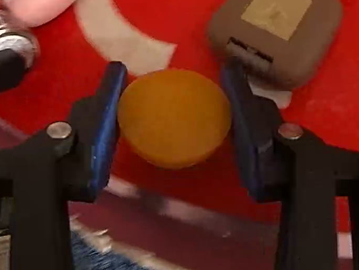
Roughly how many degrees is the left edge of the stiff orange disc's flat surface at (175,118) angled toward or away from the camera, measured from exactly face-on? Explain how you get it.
Normal (right, down, forward): x=0.02, y=-0.35, z=-0.94
Result: 0 degrees
